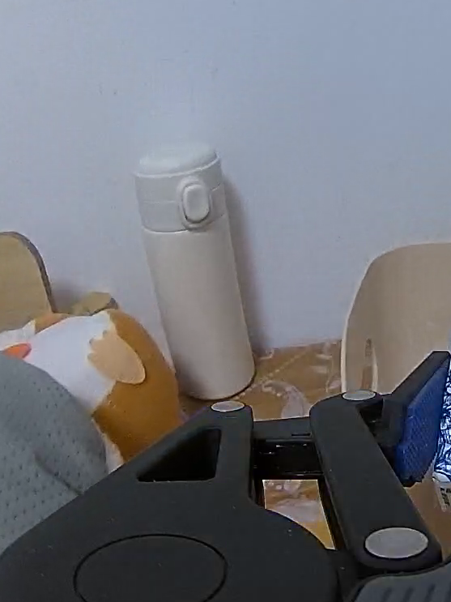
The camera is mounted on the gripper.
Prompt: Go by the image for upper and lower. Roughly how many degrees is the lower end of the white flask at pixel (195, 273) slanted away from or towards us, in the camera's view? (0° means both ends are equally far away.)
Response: away by 26 deg

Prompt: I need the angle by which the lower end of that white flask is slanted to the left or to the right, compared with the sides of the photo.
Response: right by 11 deg

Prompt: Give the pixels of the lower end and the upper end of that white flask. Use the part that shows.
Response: (224, 398) and (176, 146)

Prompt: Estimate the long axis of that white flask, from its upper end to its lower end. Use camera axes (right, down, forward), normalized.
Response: x=0.17, y=0.87, z=0.47

